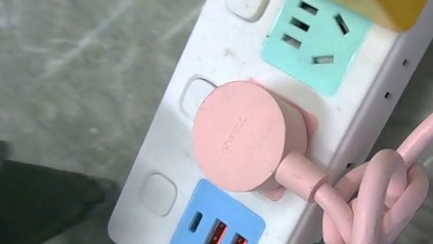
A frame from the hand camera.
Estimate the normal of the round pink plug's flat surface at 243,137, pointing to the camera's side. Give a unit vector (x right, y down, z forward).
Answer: x=-0.58, y=-0.12, z=-0.81
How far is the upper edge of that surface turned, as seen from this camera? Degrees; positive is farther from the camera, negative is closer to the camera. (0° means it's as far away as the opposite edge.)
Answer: 7
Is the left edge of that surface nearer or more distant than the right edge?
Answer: more distant
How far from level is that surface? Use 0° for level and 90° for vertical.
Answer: 6°
